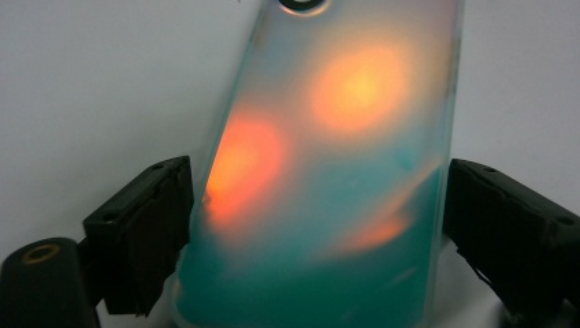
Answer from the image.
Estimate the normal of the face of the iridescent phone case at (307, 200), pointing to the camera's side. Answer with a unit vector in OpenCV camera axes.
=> [-0.09, -0.27, -0.96]
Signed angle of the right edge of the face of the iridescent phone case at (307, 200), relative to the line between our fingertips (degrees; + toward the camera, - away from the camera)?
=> 5
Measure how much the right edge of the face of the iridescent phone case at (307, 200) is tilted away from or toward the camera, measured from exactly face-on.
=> Toward by 2°
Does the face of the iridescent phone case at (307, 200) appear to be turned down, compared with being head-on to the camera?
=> Nope
